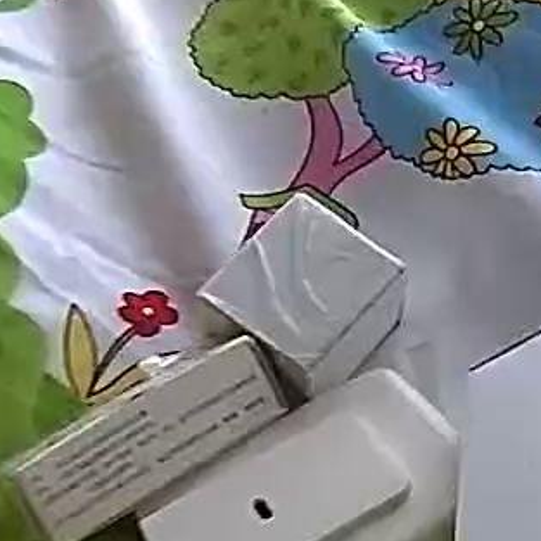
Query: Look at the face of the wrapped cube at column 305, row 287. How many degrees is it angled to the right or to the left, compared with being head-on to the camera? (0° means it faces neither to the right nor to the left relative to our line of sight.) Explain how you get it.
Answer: Normal (right, down, forward): x=-0.04, y=-0.48, z=-0.88
Result: Left by 1°.
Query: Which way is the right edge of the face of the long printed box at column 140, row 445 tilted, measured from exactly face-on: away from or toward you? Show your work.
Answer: Normal (right, down, forward): x=0.35, y=-0.18, z=-0.92
Result: Away.
